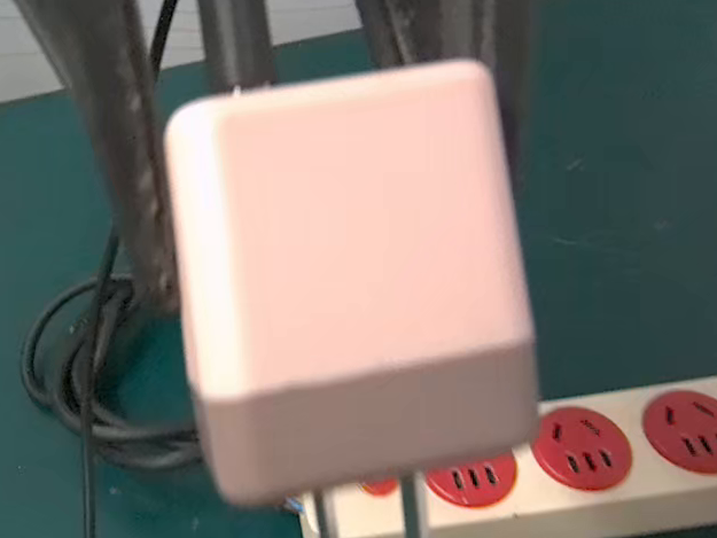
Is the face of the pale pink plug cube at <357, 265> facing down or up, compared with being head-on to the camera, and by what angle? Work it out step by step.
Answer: Normal (right, down, forward): x=0.27, y=-0.09, z=-0.96
Result: Up by 6 degrees.
